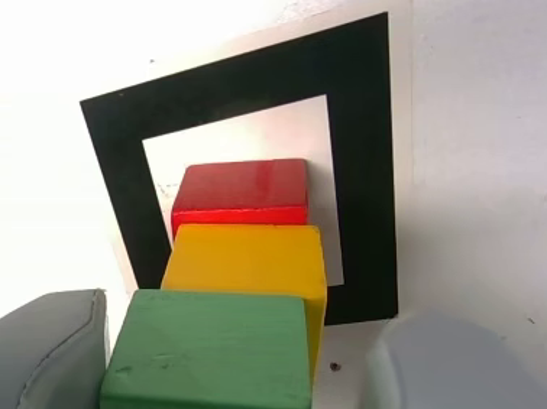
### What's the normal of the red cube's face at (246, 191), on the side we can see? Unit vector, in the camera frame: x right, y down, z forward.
(-0.02, -0.91, -0.41)

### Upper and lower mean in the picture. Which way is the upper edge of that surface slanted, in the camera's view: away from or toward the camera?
Away from the camera

